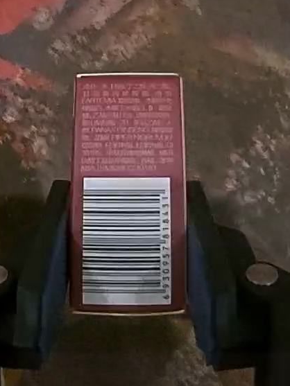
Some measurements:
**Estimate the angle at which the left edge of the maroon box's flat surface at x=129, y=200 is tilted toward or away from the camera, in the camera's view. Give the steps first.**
Normal (right, down, forward): [0.06, -0.15, -0.99]
Result: toward the camera by 2°

